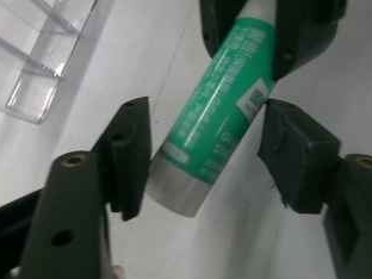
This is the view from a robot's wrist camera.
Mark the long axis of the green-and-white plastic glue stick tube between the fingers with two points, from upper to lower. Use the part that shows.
(275,1) and (166,207)
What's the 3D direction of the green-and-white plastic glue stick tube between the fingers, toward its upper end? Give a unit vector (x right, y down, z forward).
x=0.46, y=-0.89, z=-0.01
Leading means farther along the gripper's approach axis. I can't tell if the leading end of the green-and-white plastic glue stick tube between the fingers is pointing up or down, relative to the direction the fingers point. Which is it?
up
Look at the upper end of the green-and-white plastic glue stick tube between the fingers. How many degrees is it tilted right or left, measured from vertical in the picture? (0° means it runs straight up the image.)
28 deg right
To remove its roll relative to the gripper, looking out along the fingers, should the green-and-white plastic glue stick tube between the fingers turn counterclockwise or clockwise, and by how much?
turn it 29 deg counterclockwise
